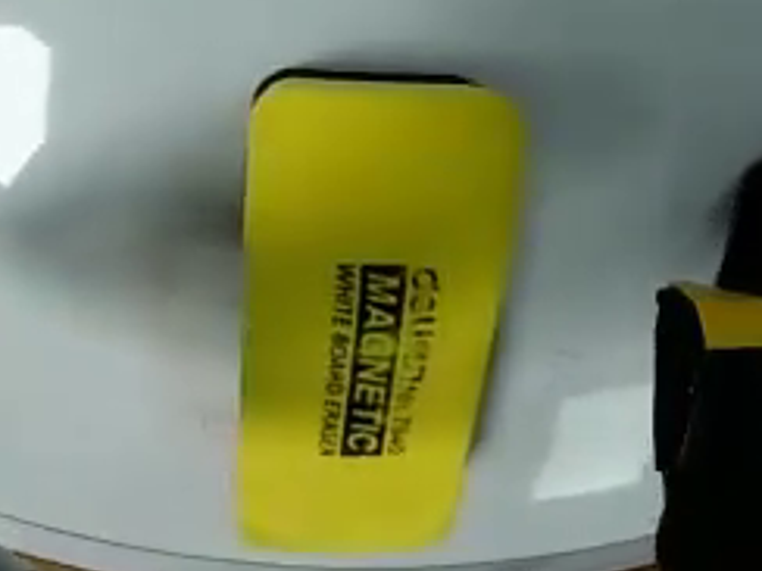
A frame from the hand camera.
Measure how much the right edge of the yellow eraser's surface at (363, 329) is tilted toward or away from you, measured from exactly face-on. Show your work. Normal (right, down, forward): x=0.11, y=0.41, z=-0.91
Result: away from me by 5 deg
